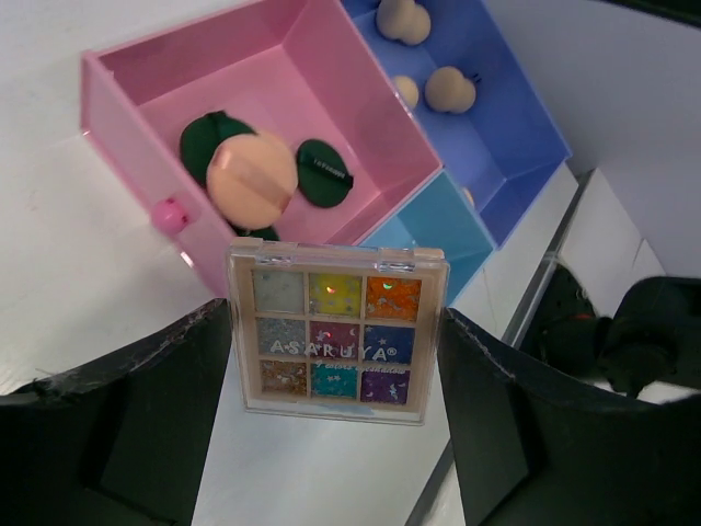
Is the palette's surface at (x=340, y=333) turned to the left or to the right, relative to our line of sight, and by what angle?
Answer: 6° to the left
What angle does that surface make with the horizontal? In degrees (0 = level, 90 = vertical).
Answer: 49°
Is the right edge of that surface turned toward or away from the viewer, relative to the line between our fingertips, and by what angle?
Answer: 4° toward the viewer
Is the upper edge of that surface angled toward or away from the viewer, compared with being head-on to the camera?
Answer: toward the viewer
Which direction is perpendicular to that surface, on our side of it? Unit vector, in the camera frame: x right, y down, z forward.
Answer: (-0.07, 0.37, -0.93)
